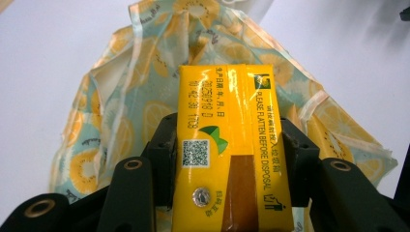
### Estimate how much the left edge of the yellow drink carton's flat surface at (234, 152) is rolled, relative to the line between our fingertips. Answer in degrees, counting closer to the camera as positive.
0

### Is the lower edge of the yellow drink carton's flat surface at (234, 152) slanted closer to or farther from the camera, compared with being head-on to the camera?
Closer to the camera.

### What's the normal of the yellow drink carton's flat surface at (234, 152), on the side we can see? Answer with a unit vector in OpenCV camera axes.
x=0.00, y=-0.37, z=-0.93

